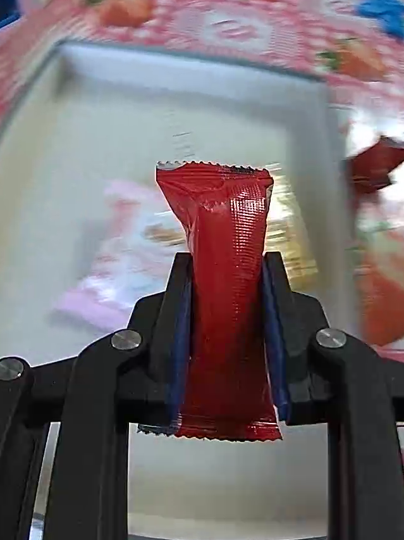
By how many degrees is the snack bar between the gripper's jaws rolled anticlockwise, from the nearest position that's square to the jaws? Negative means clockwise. 0
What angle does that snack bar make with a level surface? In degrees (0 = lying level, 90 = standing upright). 16 degrees
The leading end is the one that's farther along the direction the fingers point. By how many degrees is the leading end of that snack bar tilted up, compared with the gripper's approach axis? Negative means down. 51
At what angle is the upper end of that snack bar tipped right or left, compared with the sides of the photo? 0 degrees
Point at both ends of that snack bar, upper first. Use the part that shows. (225,160) and (224,444)
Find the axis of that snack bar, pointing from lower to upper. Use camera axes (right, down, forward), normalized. [0.02, -0.99, 0.14]
